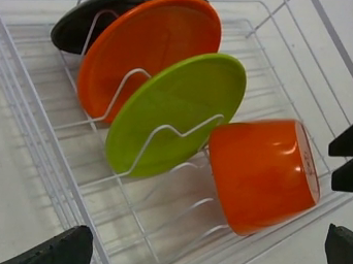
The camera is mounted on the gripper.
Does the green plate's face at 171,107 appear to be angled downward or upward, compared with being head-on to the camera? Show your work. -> Normal (right, down, forward): (0.56, 0.67, -0.49)
Result: down
